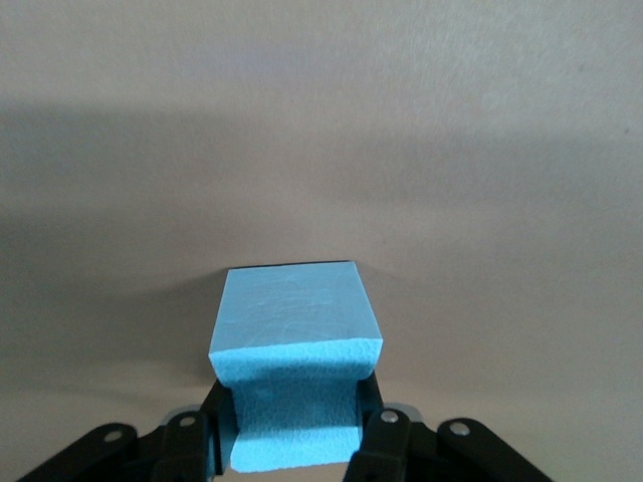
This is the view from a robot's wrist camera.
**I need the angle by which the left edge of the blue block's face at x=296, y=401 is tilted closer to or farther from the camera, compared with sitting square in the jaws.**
4° closer

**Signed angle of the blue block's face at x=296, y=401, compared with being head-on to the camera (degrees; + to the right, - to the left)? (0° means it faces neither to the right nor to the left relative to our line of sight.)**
3

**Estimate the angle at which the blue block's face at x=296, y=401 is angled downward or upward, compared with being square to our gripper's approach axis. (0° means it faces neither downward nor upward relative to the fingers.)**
16° down

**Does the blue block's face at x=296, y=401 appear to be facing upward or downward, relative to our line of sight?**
down

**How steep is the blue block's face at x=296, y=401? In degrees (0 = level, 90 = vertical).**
2°

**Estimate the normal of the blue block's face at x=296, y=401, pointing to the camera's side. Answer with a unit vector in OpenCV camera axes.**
[0.08, 0.38, -0.92]

